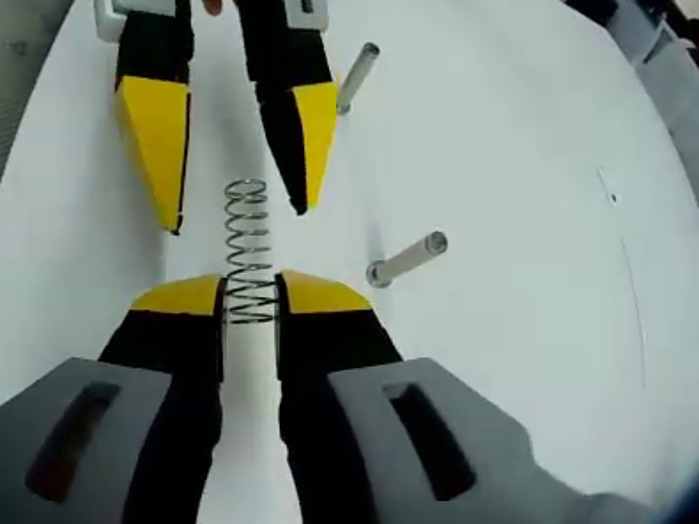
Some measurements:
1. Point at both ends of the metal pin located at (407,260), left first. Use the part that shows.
(368,281) and (446,237)
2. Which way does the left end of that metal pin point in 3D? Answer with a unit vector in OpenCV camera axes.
x=-0.43, y=0.28, z=0.86
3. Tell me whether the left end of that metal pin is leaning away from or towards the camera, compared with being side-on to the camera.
Away
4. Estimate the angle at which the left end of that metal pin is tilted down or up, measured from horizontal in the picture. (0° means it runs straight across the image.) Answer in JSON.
{"direction": "down", "degrees": 29}
